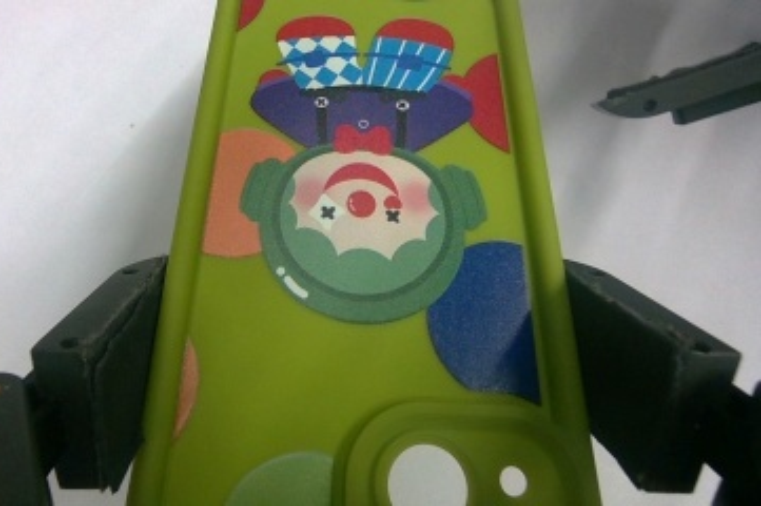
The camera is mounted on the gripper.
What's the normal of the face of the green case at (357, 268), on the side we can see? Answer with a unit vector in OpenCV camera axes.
x=0.12, y=-0.35, z=-0.93
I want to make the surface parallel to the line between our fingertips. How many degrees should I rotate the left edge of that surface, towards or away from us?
turn it towards us by 1°
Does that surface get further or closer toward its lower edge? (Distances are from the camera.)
closer
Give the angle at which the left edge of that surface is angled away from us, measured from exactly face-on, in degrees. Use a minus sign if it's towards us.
-4
